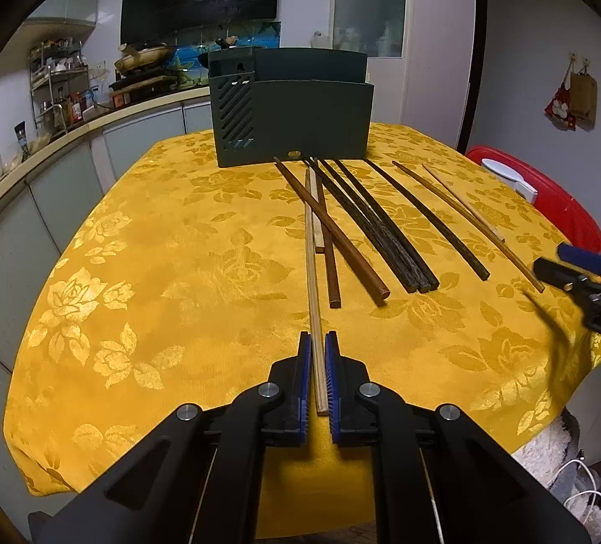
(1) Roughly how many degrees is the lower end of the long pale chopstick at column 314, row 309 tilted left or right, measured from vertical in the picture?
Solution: Right by 4°.
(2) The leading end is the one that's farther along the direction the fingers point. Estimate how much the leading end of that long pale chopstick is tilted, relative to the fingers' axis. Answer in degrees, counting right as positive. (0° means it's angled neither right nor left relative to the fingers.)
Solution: -3
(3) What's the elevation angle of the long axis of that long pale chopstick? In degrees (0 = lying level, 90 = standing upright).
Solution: 1°.
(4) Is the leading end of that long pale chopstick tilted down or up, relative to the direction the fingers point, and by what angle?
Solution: Up by 29°.
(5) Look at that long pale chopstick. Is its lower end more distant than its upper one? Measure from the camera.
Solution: Nope.
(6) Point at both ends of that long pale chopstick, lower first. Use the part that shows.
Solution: column 322, row 415 and column 306, row 203
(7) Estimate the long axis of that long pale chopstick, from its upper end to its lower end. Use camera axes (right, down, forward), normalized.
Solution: (0.02, 0.68, -0.74)
